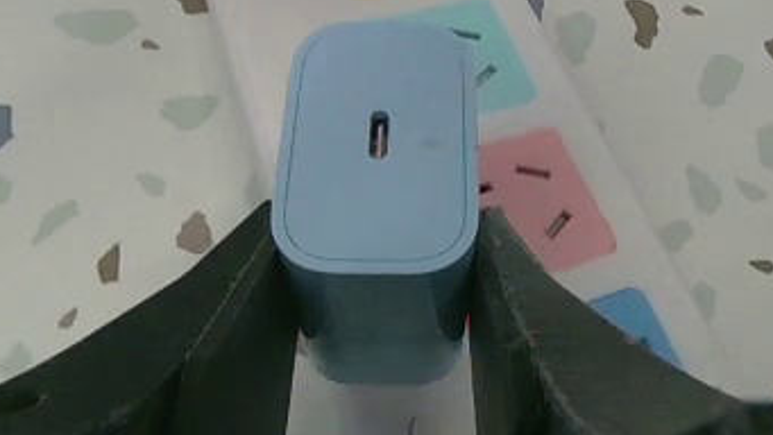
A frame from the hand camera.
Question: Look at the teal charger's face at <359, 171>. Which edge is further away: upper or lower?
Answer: upper

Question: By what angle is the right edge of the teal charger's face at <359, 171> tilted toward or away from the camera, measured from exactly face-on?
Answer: toward by 3°

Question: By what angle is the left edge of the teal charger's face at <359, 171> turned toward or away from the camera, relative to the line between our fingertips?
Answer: 0°

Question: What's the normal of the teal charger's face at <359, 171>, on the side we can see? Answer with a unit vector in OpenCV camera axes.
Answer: (-0.02, -0.46, -0.89)

